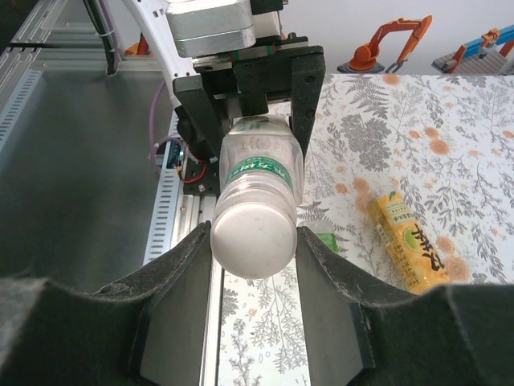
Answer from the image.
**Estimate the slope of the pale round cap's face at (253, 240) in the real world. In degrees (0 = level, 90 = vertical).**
49°.

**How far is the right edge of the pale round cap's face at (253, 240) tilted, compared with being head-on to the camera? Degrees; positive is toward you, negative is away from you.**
1

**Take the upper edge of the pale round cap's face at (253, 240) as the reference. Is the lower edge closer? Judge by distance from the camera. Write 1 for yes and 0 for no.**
0

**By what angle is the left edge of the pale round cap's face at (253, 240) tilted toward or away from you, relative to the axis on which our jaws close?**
1° toward me.

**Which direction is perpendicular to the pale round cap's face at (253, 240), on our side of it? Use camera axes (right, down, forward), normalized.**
[0.00, 0.30, -0.95]

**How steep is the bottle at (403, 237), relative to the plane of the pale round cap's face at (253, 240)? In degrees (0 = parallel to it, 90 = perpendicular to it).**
46°.

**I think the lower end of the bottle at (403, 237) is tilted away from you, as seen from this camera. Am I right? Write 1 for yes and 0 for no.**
0

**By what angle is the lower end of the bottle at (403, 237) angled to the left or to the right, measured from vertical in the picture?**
29° to the right.

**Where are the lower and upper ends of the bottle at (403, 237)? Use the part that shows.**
(432, 288) and (377, 190)

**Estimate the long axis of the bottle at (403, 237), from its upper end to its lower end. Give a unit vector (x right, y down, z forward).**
[0.28, 0.83, -0.49]

